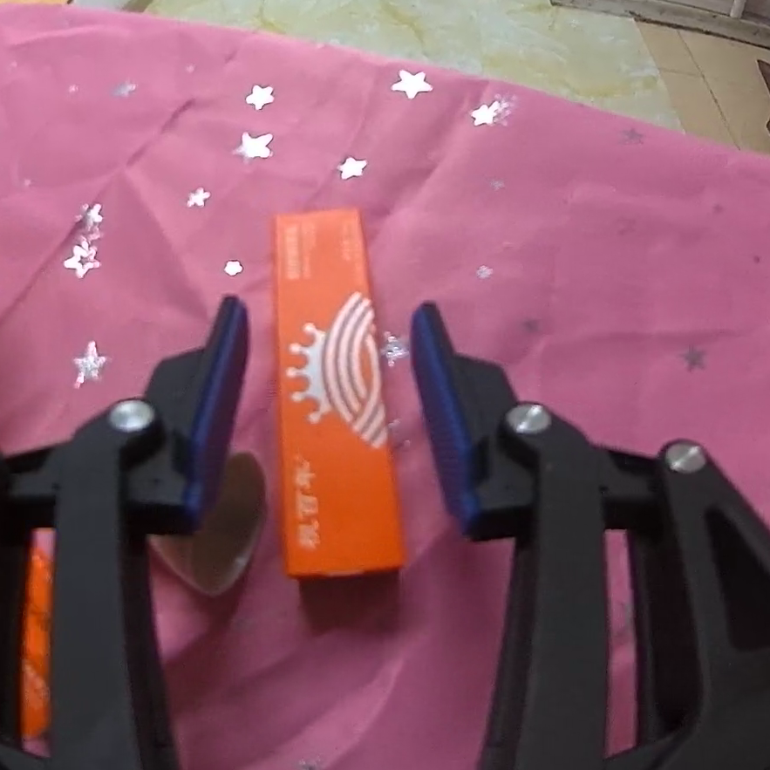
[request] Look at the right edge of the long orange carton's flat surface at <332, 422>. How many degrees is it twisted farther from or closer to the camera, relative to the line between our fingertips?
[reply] 4° closer to the camera
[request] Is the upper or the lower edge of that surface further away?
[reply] the upper edge
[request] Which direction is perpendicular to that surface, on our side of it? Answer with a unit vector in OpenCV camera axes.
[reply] (0.02, -0.34, -0.94)
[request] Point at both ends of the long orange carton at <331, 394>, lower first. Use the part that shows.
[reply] <350, 574> and <312, 211>
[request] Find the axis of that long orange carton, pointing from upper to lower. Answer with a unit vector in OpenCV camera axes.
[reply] (0.14, 0.93, -0.33)
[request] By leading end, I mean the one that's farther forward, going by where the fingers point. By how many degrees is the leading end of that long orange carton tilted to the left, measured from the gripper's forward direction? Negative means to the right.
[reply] 6
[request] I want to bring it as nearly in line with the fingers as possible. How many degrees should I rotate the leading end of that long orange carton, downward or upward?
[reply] turn it 34° downward
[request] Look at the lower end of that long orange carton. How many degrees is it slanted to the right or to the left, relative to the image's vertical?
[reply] 6° to the right
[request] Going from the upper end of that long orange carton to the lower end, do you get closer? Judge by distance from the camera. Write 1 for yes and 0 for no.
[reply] 1
